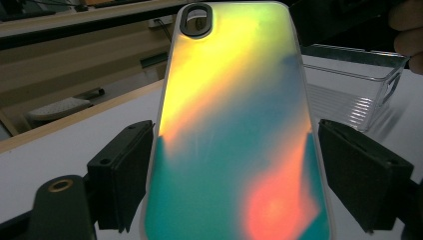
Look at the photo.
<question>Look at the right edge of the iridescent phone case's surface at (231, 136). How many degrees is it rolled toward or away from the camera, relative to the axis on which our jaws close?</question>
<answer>toward the camera by 1°</answer>
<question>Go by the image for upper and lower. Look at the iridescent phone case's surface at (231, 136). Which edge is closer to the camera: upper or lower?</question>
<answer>the lower edge</answer>
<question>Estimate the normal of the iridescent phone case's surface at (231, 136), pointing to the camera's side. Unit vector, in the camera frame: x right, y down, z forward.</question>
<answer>(-0.02, -0.45, -0.89)</answer>
